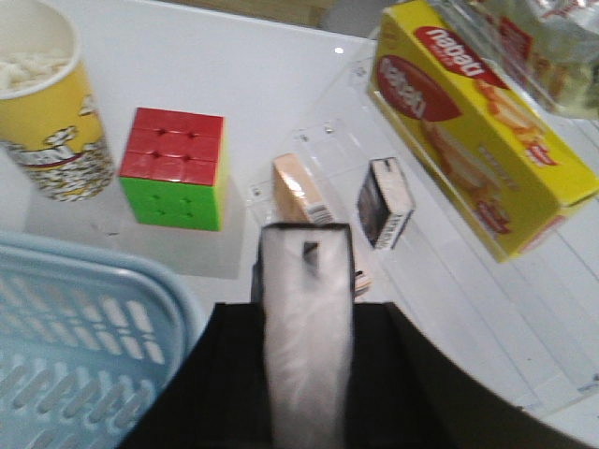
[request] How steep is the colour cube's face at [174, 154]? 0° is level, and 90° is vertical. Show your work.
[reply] Normal (right, down, forward): x=0.11, y=-0.49, z=-0.87
Up: x=0.13, y=-0.49, z=-0.86
Result: 1°
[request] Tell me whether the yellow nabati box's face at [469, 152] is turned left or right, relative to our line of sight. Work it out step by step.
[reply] Normal (right, down, forward): x=-0.88, y=0.37, z=-0.30
Result: left
